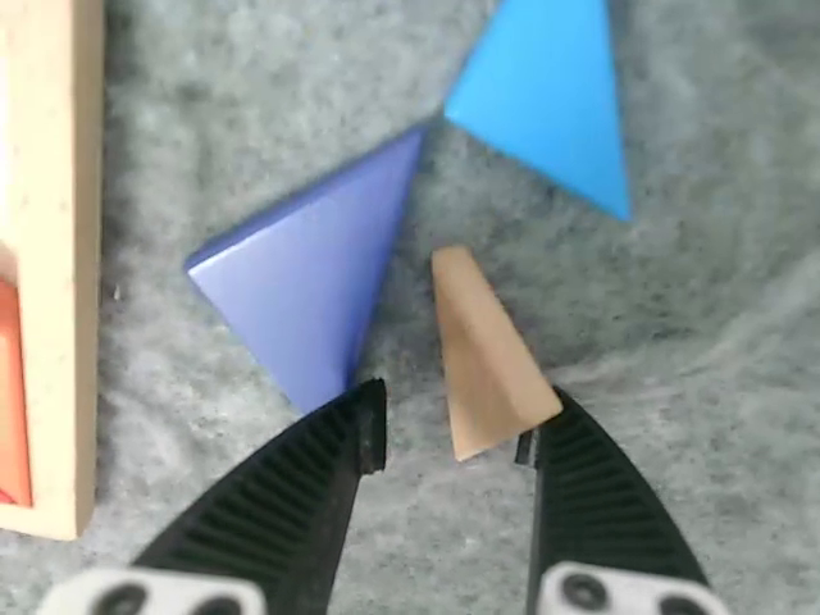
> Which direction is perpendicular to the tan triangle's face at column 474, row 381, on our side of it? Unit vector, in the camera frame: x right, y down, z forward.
[-0.87, 0.34, -0.36]
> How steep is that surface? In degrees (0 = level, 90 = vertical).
57 deg
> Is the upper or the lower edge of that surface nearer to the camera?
upper
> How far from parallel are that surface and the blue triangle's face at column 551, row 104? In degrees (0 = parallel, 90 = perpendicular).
57 deg
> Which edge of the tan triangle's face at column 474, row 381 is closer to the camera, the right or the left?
right
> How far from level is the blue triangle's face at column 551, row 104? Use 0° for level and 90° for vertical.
1 deg
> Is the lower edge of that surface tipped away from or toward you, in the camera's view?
away
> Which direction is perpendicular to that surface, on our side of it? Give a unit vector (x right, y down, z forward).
[-0.08, 0.48, -0.87]
